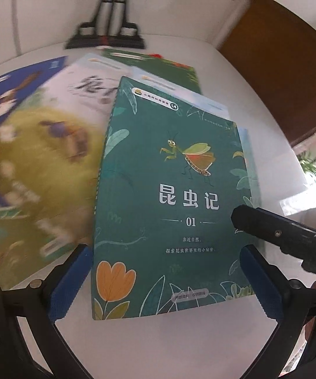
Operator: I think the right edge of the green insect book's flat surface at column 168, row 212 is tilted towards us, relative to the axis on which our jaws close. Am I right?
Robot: no
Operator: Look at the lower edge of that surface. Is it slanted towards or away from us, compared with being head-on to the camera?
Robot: towards us
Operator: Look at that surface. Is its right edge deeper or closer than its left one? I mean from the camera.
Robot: deeper
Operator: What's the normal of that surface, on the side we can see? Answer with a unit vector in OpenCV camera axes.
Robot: [0.40, -0.28, -0.87]
